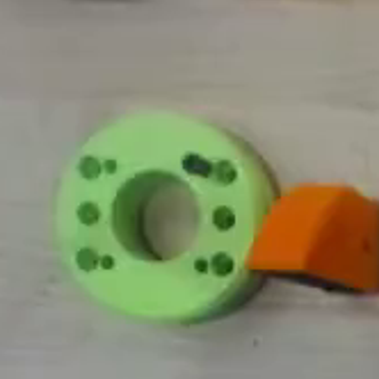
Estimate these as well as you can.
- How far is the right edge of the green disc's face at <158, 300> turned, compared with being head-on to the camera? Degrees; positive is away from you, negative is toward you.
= -30
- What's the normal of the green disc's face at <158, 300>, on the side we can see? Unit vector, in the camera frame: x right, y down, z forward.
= (-0.46, -0.18, -0.87)
